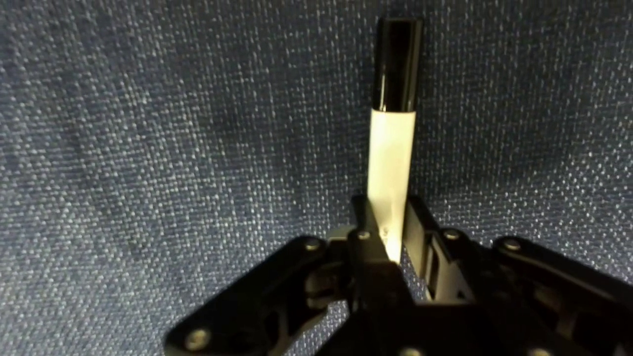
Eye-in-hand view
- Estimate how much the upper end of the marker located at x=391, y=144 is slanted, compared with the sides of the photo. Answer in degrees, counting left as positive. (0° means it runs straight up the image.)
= -3
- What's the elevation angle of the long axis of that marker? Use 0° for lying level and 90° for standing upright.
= 2°
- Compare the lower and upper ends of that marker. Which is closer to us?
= upper
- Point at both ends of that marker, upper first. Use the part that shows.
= x=398, y=17 and x=384, y=261
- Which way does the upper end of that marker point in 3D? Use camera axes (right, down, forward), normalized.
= (-0.01, -0.94, -0.33)
